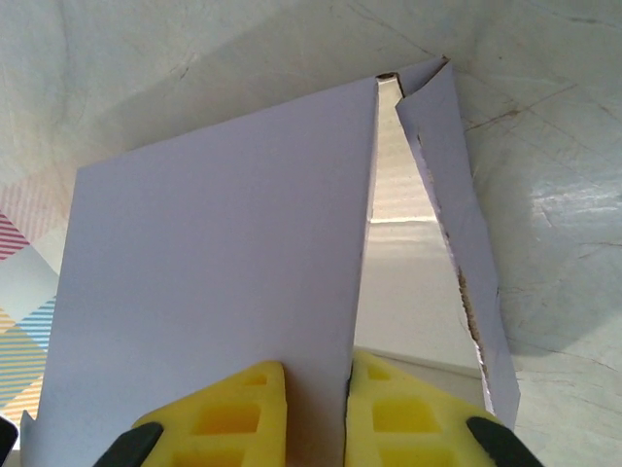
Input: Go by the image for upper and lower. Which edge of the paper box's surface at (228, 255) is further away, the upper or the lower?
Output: The upper edge.
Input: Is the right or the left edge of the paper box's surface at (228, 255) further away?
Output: The left edge.
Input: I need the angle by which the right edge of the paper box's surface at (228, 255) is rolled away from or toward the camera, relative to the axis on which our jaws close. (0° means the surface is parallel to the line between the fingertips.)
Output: 39° toward the camera.
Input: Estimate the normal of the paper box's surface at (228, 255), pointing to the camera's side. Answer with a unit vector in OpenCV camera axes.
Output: (-0.64, -0.15, -0.76)
